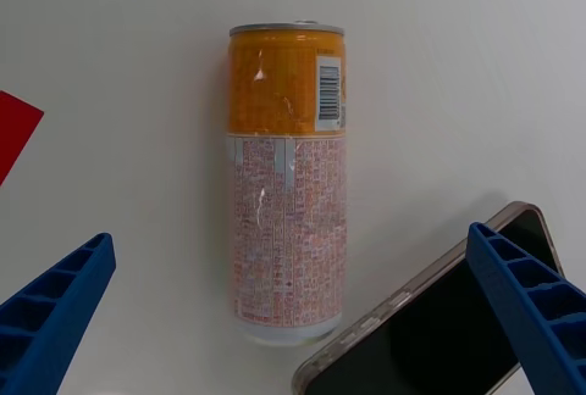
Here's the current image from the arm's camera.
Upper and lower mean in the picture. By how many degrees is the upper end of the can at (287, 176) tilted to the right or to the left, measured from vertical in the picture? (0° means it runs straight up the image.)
0°
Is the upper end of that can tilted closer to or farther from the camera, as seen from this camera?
Closer
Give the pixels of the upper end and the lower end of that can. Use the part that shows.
(287, 22) and (287, 344)
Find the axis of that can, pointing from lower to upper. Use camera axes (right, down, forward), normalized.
x=0.00, y=-0.98, z=-0.19
